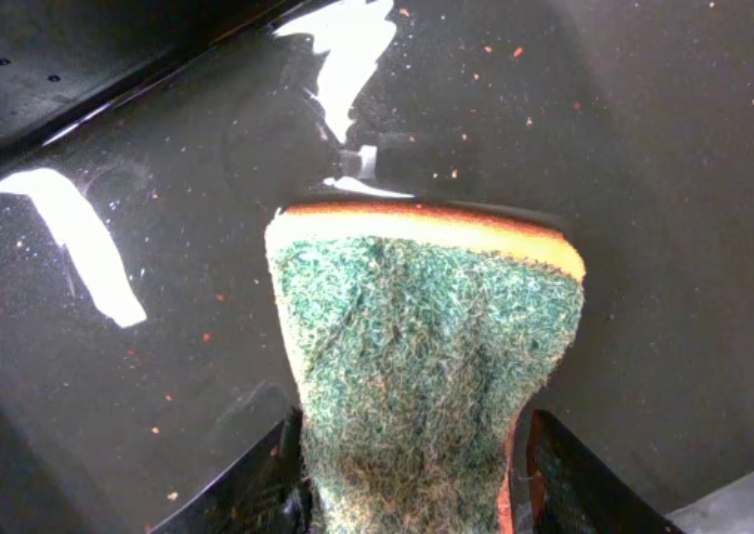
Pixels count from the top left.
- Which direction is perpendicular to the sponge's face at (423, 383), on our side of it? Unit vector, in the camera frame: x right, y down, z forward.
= [-0.03, 0.19, -0.98]
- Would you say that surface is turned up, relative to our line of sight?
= No.
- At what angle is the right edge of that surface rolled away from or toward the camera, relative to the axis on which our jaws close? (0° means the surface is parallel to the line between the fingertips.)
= 3° away from the camera.
